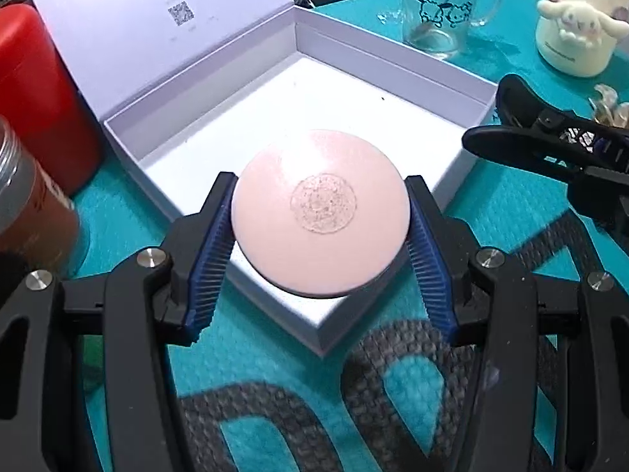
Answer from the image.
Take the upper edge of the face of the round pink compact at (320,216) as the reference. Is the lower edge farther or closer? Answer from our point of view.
Closer.
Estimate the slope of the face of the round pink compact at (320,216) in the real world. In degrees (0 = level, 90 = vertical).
15°.
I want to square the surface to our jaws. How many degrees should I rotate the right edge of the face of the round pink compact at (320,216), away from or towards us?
Turn it 1° away from us.
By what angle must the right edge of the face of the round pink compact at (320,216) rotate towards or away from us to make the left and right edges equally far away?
Turn it 1° towards us.
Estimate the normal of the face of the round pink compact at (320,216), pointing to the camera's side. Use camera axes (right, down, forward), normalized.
x=0.00, y=-0.26, z=-0.97
